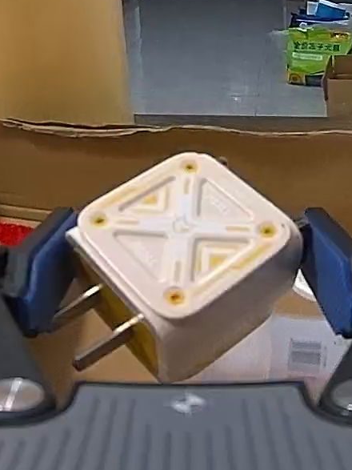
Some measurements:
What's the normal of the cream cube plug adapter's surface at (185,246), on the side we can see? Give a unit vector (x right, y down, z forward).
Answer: (-0.02, -0.63, -0.77)
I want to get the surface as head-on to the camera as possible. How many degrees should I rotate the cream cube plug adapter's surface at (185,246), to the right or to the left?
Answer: 0 degrees.
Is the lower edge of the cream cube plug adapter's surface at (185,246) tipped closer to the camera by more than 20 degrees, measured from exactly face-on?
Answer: Yes.
